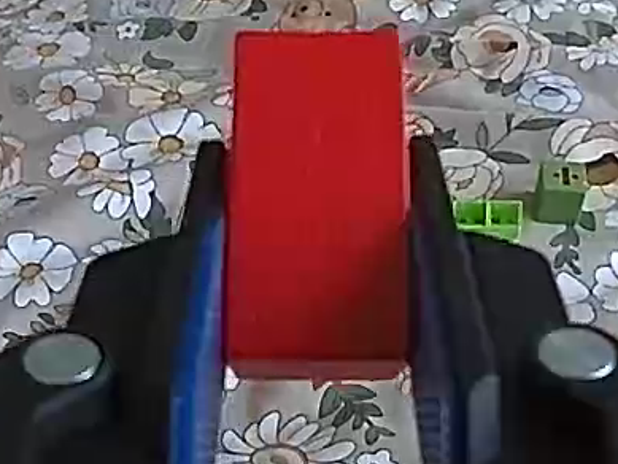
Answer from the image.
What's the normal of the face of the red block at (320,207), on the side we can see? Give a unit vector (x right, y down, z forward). [0.00, -0.18, -0.98]
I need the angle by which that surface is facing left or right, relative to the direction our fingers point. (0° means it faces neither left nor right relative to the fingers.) 0°
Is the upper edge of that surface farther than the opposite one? Yes
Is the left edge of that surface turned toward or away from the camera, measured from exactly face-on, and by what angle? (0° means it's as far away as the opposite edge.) Toward the camera by 1°
